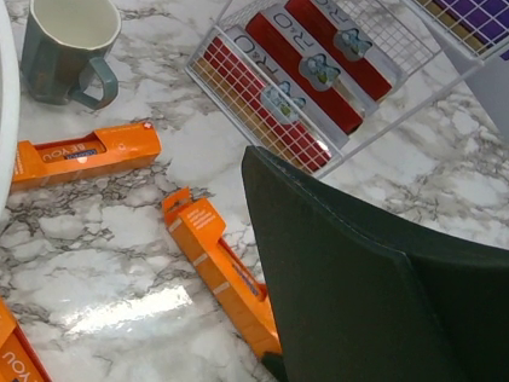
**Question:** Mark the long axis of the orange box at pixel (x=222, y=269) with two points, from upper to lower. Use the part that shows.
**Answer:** (x=174, y=192) and (x=276, y=356)

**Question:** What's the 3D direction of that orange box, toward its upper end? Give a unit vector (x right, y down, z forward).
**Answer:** [-0.55, -0.83, 0.01]

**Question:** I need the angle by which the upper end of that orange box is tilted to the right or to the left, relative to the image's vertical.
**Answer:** 32° to the left

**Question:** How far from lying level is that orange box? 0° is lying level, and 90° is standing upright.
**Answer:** 2°

